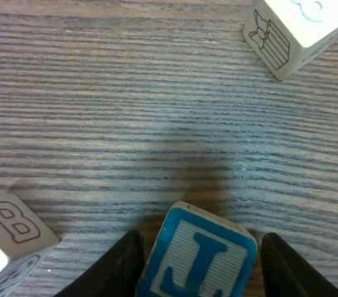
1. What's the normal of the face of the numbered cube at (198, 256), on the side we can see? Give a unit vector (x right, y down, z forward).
[-0.12, -0.15, -0.98]
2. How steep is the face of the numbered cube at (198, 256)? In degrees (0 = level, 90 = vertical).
0 deg.
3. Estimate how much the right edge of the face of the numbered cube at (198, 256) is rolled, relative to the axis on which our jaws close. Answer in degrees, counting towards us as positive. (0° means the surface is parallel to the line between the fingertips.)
-2
